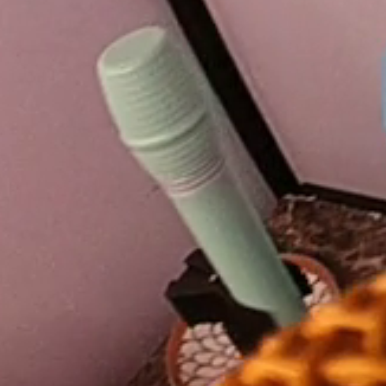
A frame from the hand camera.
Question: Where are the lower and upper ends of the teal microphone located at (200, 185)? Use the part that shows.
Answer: (285, 328) and (125, 36)

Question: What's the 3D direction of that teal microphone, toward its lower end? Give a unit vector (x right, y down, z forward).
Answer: (0.41, 0.71, 0.57)

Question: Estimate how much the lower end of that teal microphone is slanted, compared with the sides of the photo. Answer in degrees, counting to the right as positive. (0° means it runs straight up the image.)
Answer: 29

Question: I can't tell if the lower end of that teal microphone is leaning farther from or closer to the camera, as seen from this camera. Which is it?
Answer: Farther from the camera.

